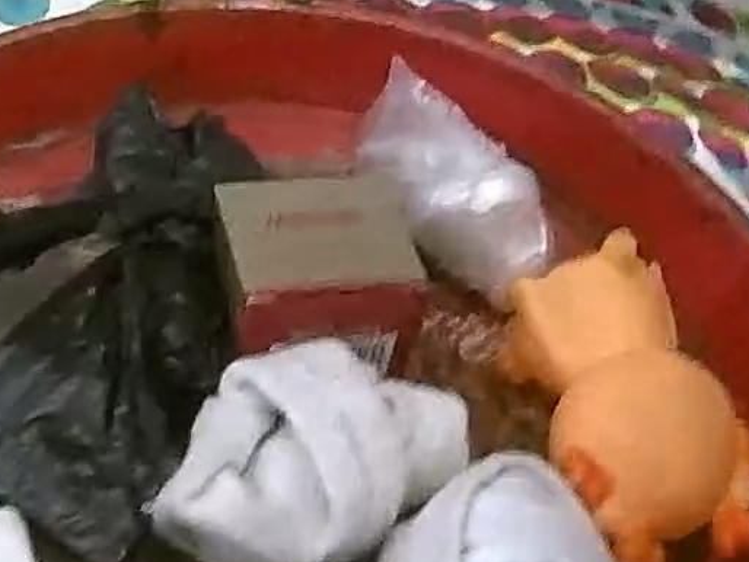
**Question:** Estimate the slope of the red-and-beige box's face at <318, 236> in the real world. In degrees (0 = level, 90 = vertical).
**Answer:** 4 deg

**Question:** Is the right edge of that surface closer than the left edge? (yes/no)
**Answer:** no

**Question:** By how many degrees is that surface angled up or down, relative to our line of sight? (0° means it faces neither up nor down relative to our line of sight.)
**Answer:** up by 48 deg

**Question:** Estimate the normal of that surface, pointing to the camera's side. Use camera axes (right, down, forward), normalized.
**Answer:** [0.23, -0.69, -0.68]

